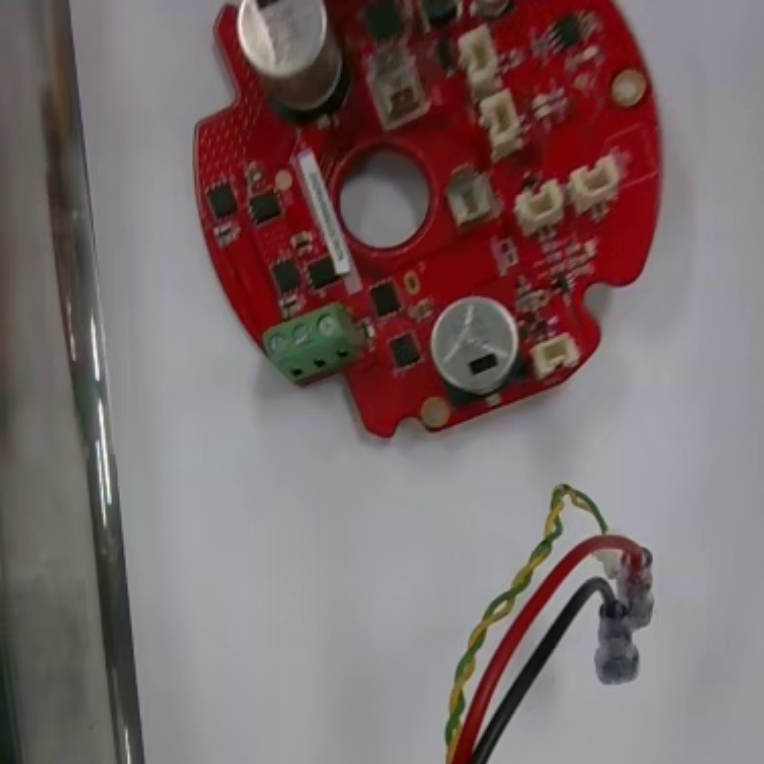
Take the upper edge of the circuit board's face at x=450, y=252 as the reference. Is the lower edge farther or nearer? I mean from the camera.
Nearer.
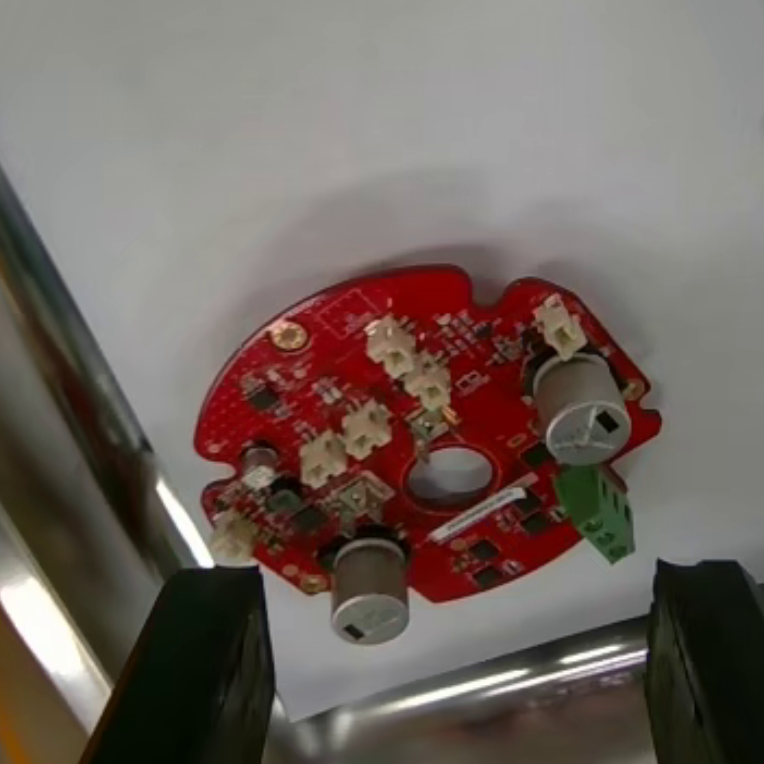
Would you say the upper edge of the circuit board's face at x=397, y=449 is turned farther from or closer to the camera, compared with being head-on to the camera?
Closer to the camera.
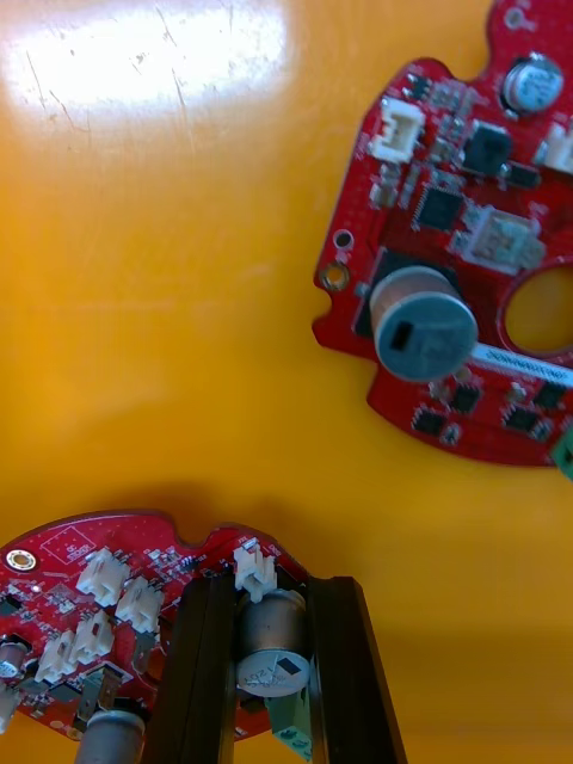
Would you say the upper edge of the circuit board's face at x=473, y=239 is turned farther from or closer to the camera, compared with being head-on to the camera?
Closer to the camera.
